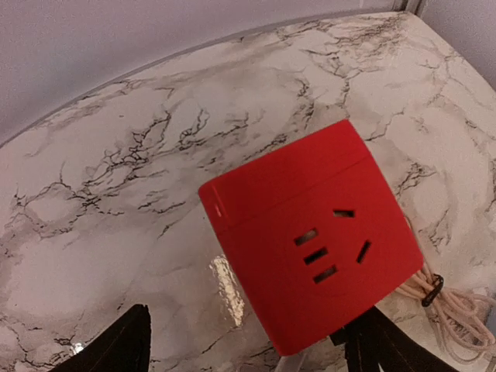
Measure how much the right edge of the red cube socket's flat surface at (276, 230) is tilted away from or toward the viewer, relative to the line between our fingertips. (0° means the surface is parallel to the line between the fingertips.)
Toward by 3 deg
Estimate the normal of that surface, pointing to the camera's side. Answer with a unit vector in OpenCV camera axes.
x=-0.03, y=-0.30, z=-0.95
